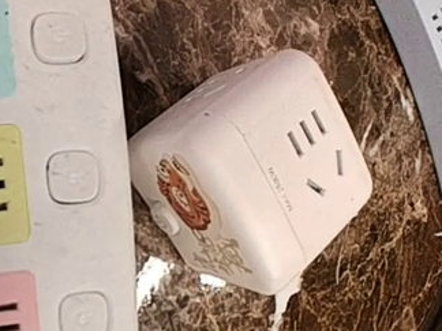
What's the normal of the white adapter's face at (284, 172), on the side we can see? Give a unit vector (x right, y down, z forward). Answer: (0.55, -0.06, -0.83)
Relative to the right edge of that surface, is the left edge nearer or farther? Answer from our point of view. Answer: nearer
